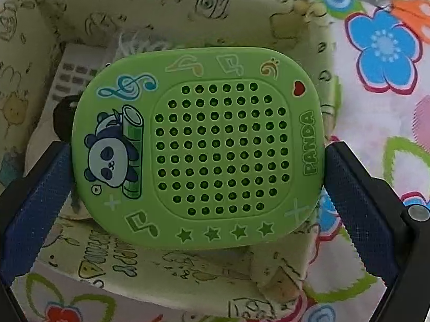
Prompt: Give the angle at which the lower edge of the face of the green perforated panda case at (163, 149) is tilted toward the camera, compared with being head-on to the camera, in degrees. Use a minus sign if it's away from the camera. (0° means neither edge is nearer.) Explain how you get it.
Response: Normal (right, down, forward): [0.06, 0.10, -0.99]
Result: -4

